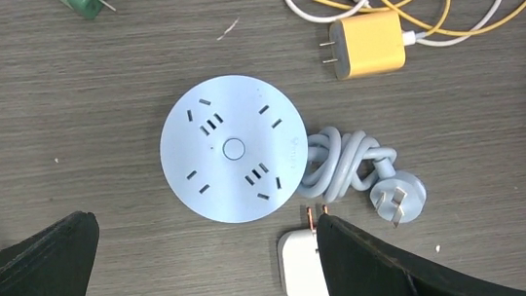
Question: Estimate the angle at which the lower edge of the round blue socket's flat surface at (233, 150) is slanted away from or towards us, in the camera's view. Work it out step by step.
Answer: Normal (right, down, forward): [0.11, -0.05, -0.99]
Result: towards us by 3 degrees

